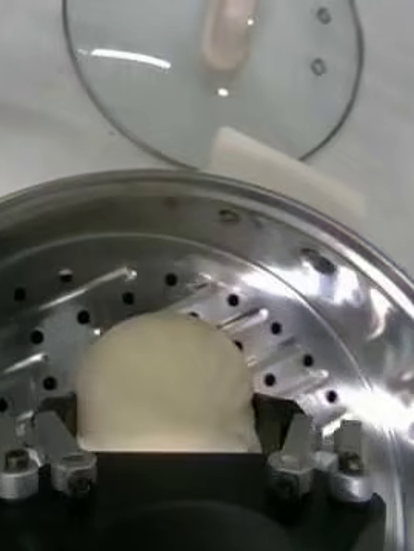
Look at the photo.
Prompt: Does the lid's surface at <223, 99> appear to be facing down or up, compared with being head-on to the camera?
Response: Up.

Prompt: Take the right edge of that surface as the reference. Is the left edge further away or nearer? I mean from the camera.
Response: Nearer.

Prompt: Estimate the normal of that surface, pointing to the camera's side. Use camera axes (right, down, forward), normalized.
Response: x=0.28, y=-0.17, z=-0.95

